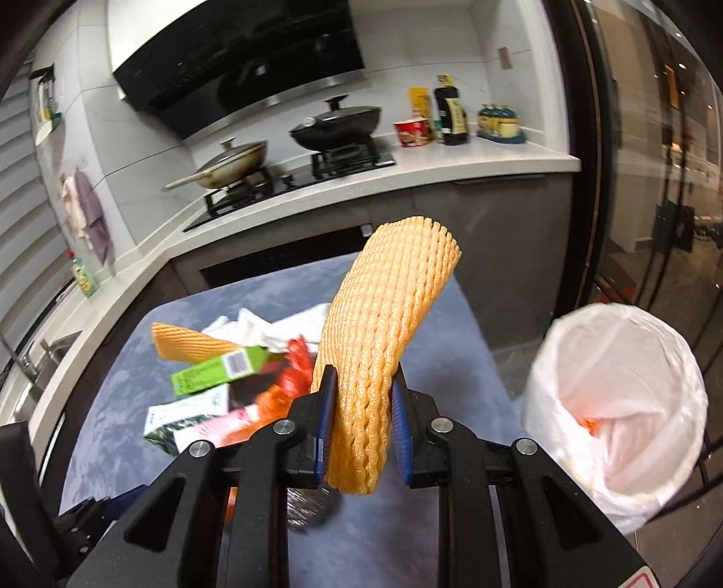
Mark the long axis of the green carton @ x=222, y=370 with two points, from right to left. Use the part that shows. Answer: x=272, y=351 and x=172, y=388
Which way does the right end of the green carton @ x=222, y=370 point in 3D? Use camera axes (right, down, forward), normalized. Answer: [0.90, -0.37, -0.22]
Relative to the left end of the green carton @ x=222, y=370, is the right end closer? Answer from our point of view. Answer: Yes
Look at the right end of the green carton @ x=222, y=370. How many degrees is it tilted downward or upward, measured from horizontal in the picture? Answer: Upward by 20 degrees
